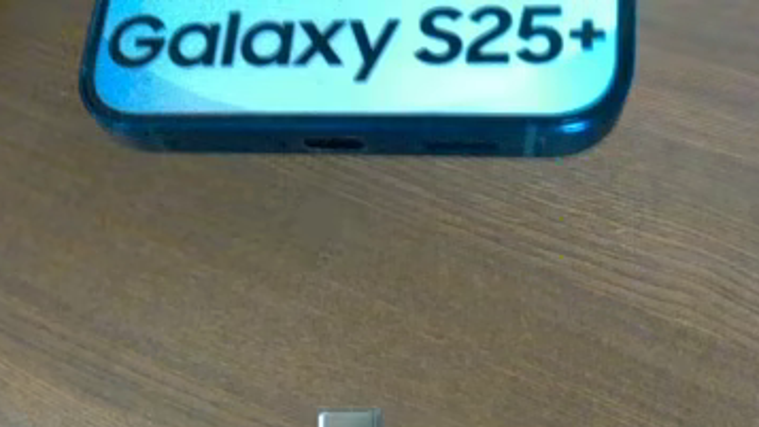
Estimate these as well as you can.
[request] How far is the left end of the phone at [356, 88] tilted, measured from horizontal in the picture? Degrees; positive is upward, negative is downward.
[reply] -1
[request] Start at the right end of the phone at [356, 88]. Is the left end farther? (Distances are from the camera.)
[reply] yes
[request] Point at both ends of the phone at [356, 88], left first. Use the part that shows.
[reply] [81, 92] and [631, 85]
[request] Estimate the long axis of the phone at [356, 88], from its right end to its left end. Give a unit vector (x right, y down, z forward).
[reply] [-0.99, -0.02, 0.13]
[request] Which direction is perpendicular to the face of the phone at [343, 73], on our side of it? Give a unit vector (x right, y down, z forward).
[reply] [-0.11, -0.41, -0.91]
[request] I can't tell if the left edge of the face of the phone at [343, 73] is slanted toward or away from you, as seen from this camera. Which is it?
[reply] away from me
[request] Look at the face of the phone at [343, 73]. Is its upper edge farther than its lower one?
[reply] yes
